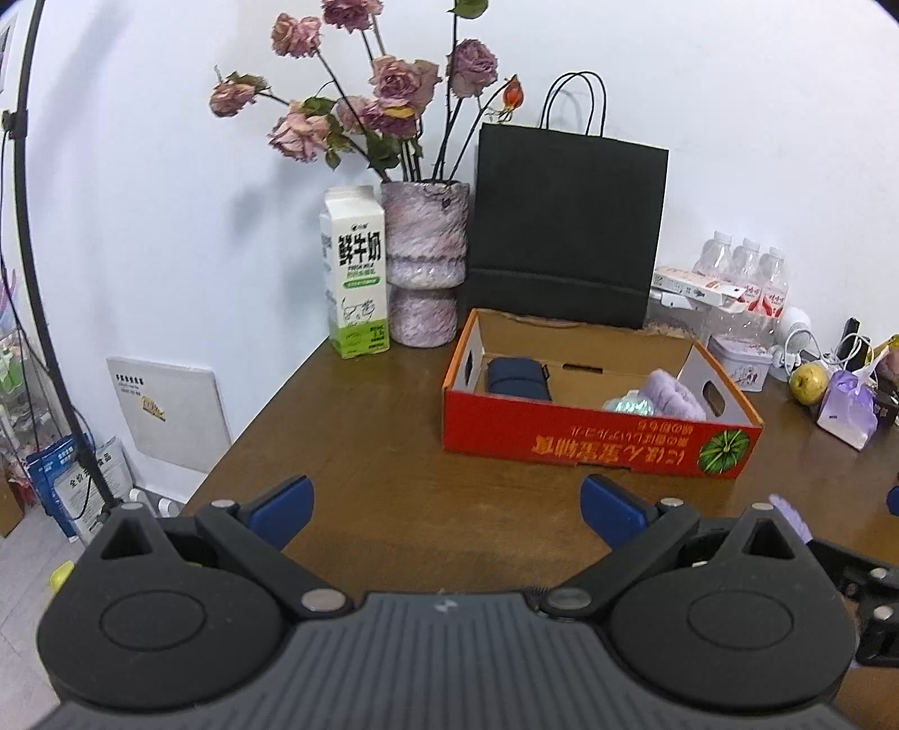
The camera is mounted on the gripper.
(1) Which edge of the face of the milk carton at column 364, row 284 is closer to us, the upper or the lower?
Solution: upper
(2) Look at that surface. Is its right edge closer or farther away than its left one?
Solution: farther away
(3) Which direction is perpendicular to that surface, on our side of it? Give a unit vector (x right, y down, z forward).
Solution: [0.48, 0.40, -0.78]
